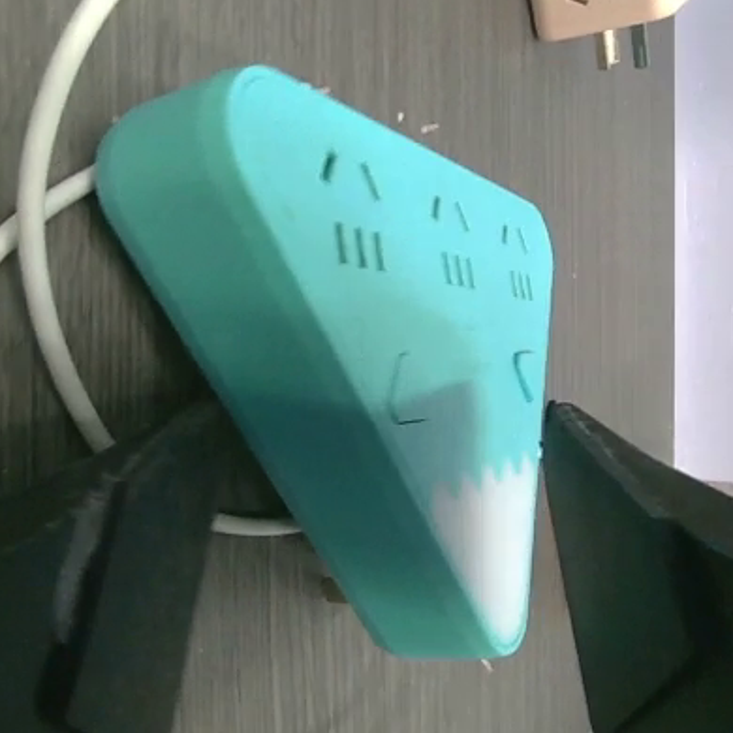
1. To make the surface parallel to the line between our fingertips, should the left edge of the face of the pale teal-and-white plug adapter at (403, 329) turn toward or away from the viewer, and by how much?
turn it away from the viewer by 57 deg
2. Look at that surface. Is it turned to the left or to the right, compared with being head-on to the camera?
right
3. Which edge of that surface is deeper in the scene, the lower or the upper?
upper
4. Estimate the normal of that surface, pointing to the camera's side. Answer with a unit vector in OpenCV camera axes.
x=0.82, y=-0.14, z=-0.55
